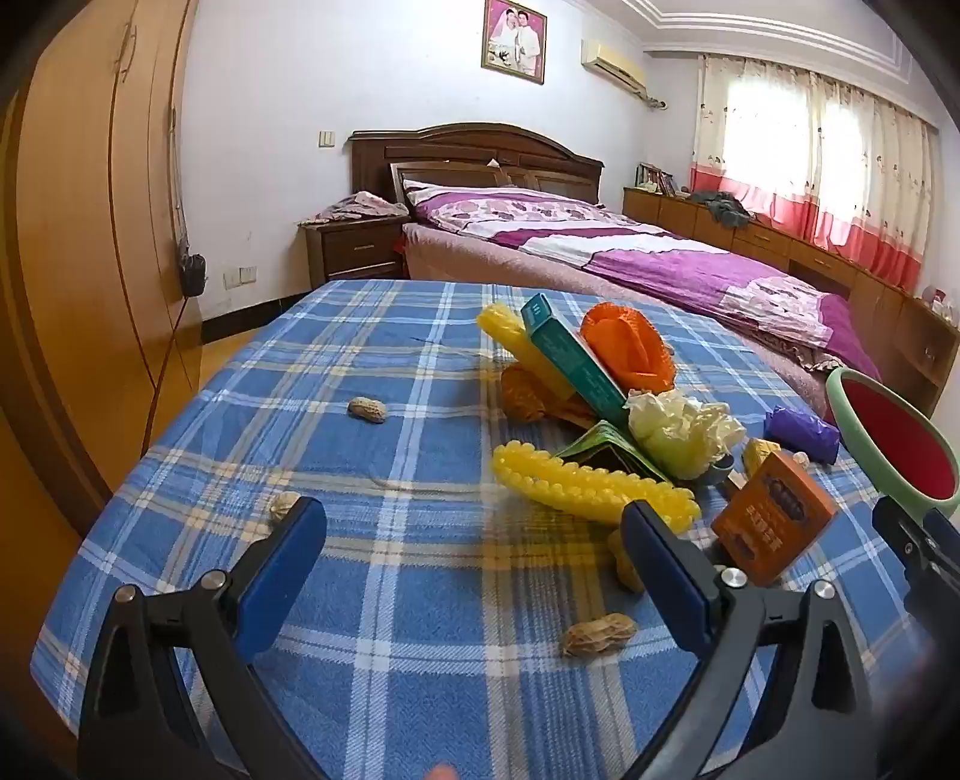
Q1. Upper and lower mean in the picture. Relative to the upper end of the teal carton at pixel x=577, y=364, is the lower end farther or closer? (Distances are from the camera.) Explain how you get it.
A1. Ends: lower x=629, y=426; upper x=524, y=304
Axis, upper to lower (right, down, forward): [0.69, 0.68, 0.25]
Result: Farther.

